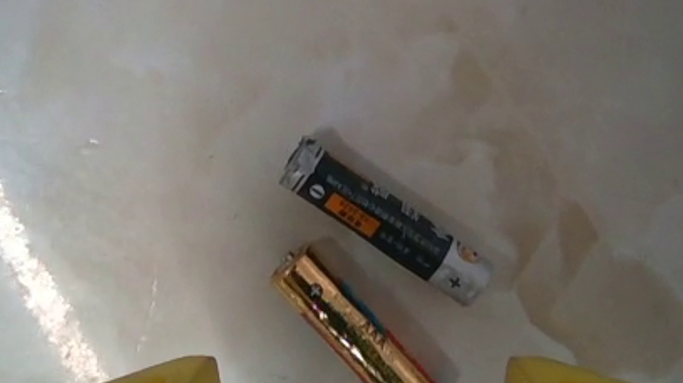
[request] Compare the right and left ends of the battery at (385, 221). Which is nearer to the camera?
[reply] Left
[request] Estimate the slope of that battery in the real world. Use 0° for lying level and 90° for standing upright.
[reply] 4°
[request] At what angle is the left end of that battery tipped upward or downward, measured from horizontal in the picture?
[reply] Up by 34°
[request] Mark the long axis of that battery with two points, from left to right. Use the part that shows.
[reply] (290, 156) and (484, 289)
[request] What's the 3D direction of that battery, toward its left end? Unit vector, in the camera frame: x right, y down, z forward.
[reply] x=-0.81, y=-0.55, z=-0.18
